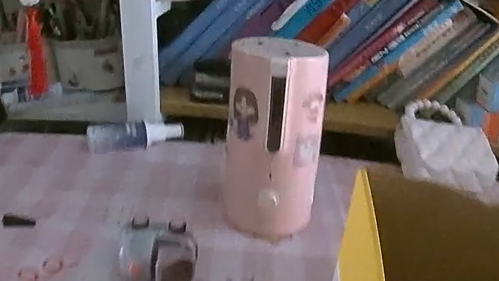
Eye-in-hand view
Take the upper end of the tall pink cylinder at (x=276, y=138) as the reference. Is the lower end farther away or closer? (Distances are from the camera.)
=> farther away
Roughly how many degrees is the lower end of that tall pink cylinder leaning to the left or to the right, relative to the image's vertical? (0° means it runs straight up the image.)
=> 2° left
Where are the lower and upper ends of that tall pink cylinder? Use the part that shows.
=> (x=270, y=239) and (x=278, y=38)
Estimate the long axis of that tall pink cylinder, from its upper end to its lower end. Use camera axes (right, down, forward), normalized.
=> [-0.02, 0.93, 0.38]
